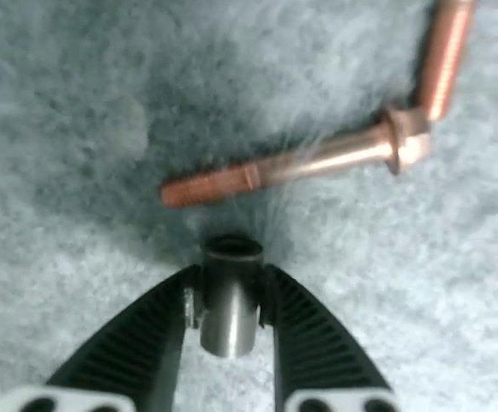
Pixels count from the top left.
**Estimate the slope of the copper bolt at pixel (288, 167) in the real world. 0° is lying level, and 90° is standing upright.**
1°.

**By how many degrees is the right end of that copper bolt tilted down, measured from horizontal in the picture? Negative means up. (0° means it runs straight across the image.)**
-14

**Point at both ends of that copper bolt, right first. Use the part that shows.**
(430, 132) and (161, 198)

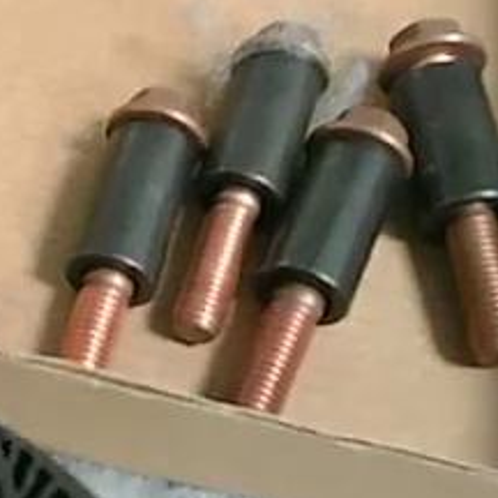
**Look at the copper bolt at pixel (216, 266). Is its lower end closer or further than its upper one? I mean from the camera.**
Closer.

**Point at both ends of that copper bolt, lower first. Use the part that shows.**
(188, 343) and (244, 188)

